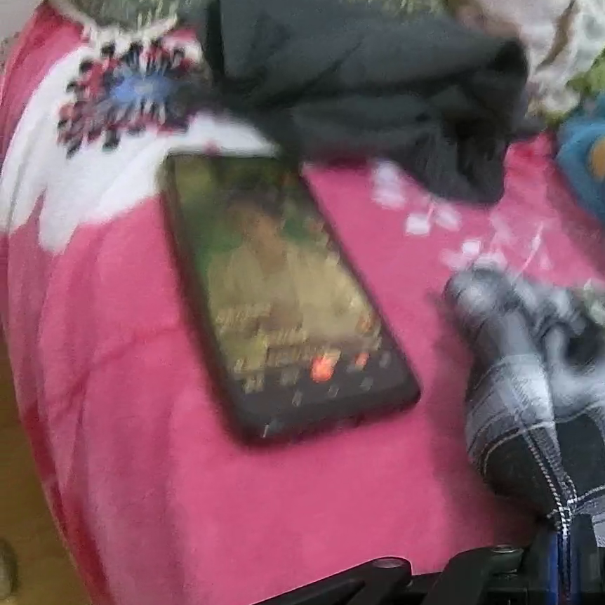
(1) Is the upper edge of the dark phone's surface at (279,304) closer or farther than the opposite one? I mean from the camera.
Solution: Farther
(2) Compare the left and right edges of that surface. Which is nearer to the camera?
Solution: Left
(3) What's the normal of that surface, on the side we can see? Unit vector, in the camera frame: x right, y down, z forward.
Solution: x=0.26, y=-0.70, z=-0.67
